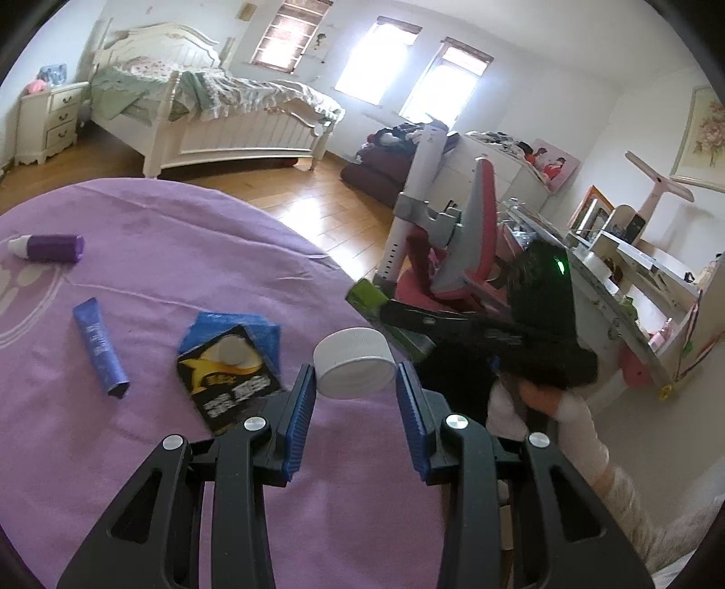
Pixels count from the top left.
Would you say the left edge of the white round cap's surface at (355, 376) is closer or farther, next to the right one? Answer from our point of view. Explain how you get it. Normal (right, down, forward): x=0.19, y=0.56, z=-0.80
Result: Closer
